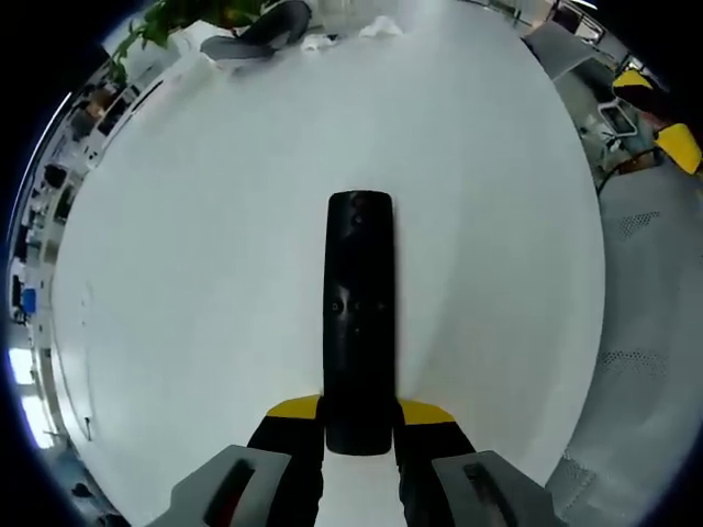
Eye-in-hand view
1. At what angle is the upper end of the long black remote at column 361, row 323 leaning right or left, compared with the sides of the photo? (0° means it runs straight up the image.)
Right by 1 deg
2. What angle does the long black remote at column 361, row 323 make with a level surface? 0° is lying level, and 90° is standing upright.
2 deg
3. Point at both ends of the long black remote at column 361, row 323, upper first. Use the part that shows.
column 363, row 191 and column 359, row 455
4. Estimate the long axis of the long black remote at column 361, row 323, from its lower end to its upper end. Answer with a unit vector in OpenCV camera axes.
x=0.02, y=-0.98, z=0.20
